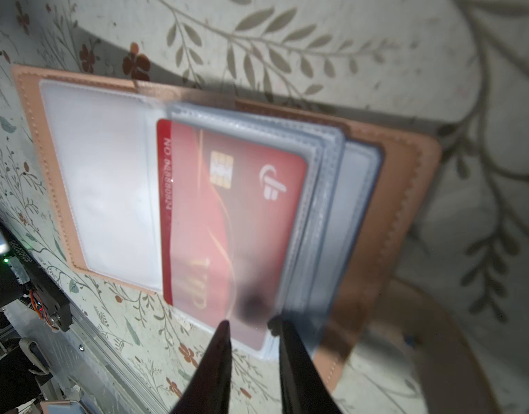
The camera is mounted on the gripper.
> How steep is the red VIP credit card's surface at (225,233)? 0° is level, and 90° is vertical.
8 degrees
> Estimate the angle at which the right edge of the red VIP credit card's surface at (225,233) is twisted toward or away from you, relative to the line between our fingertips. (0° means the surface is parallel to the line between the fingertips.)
Toward me by 21 degrees
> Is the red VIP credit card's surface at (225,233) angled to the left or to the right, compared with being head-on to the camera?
To the left
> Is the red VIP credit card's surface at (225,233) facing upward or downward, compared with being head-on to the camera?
Downward
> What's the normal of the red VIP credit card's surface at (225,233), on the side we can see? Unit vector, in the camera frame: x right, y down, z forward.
(-0.34, 0.38, -0.86)
